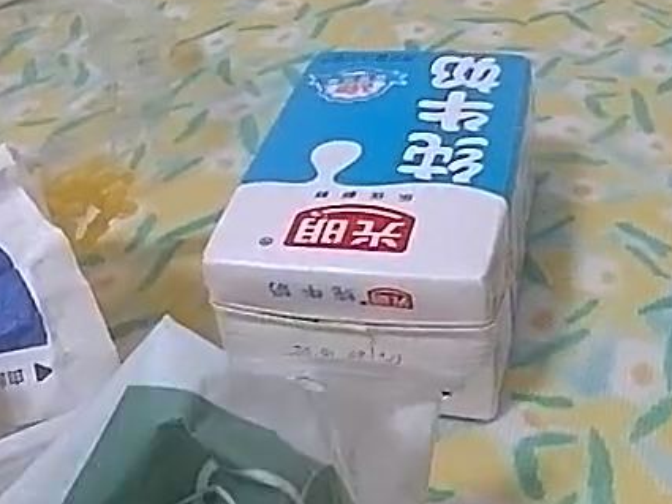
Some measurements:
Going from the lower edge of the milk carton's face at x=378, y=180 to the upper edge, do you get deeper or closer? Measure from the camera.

deeper

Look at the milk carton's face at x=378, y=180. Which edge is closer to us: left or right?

right

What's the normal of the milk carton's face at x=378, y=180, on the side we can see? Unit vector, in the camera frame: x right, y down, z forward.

(-0.12, -0.80, -0.59)

